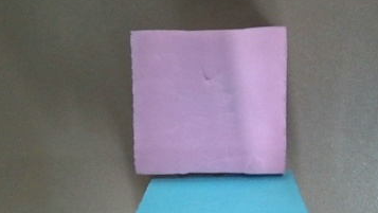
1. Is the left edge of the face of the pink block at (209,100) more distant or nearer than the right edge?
more distant
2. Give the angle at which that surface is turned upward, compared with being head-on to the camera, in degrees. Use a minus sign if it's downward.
-3
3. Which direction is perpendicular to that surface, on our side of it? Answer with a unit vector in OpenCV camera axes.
(-0.22, 0.07, -0.97)
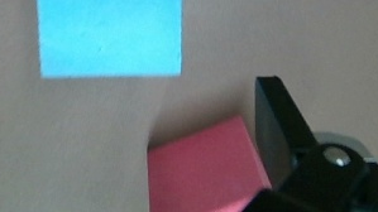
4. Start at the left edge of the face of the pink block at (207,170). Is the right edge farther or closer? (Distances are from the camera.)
closer
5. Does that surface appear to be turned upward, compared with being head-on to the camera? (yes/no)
yes
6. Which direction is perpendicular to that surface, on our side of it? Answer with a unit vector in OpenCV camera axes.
(-0.37, -0.72, -0.59)
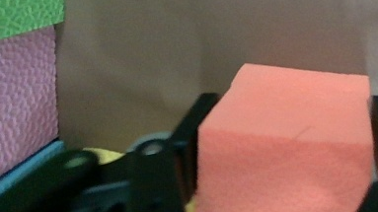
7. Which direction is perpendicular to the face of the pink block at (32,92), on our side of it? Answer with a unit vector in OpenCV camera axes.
(0.90, 0.17, -0.40)
